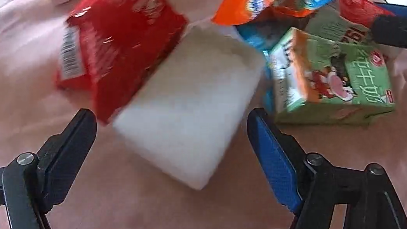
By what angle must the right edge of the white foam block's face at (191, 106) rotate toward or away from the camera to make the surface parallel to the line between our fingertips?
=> Turn it 2 degrees away from the camera
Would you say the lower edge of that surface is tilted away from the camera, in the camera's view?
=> Nope
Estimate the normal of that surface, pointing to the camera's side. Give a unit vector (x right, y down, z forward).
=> [0.10, -0.37, -0.92]
